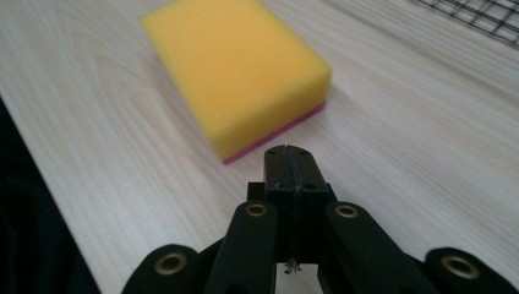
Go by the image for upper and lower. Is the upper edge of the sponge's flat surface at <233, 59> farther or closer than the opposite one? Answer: farther
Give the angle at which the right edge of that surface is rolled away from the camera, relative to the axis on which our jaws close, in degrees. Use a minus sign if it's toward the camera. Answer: -7
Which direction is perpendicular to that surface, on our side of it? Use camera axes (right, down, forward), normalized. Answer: x=-0.11, y=-0.45, z=-0.89
